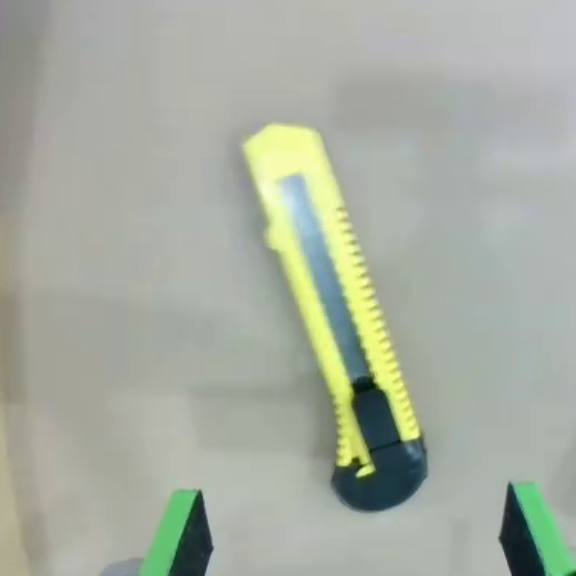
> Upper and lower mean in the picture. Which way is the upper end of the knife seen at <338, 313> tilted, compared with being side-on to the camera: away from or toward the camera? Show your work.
Ends: upper <273, 123>; lower <404, 503>
Axis, lower to upper (right, down, forward): (-0.33, -0.93, -0.12)
Result: Toward.
